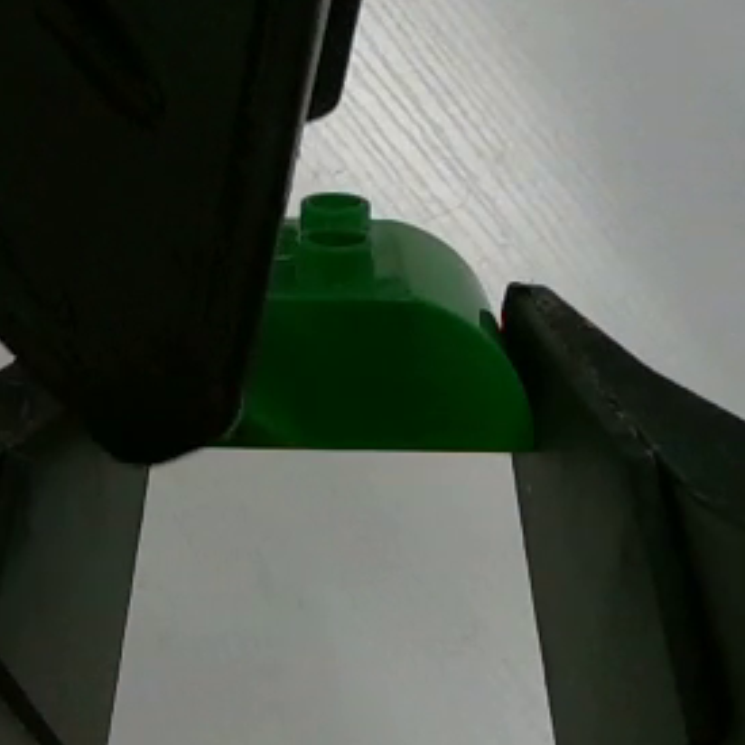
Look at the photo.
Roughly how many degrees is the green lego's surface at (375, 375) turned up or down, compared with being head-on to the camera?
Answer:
27° down
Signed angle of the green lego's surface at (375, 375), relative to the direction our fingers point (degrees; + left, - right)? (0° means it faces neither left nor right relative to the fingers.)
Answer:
-2
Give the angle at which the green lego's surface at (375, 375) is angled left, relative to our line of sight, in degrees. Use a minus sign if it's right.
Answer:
-3
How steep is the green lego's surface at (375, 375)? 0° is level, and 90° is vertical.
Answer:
34°
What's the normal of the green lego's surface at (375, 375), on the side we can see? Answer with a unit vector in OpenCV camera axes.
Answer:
(0.05, 0.45, -0.89)
